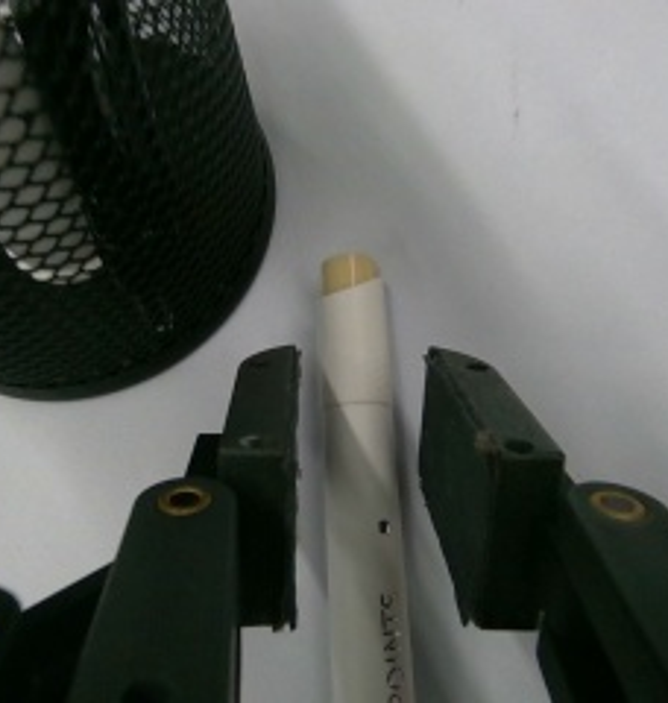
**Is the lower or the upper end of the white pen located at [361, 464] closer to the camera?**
The lower end.

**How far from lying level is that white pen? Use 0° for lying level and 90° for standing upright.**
0°.

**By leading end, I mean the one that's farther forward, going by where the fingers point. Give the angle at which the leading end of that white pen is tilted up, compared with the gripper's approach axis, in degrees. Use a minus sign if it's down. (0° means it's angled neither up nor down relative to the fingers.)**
55

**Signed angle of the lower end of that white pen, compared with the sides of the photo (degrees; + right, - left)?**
2

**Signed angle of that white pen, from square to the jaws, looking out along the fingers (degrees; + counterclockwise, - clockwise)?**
1

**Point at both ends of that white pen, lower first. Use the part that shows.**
[370, 701] and [353, 253]

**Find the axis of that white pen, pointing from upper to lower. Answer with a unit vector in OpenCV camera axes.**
[0.03, 0.95, -0.30]

